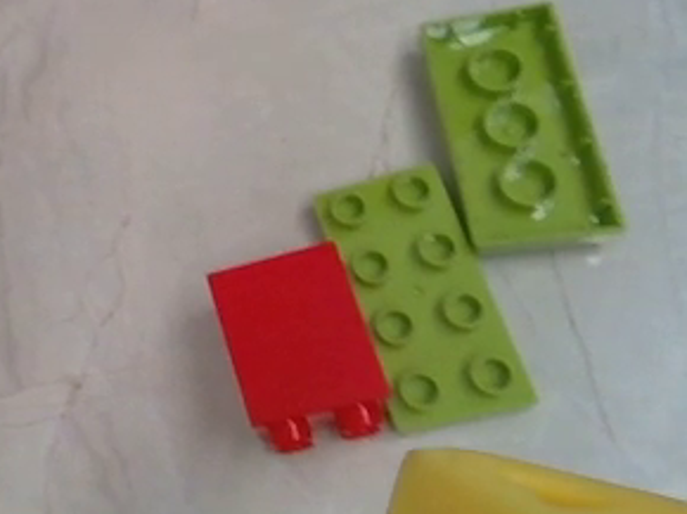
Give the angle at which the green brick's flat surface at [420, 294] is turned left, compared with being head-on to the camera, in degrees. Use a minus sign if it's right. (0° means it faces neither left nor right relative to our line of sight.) -7
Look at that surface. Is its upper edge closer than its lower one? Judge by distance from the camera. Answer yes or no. no
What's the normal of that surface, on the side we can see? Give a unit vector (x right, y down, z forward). (0.05, -0.27, -0.96)
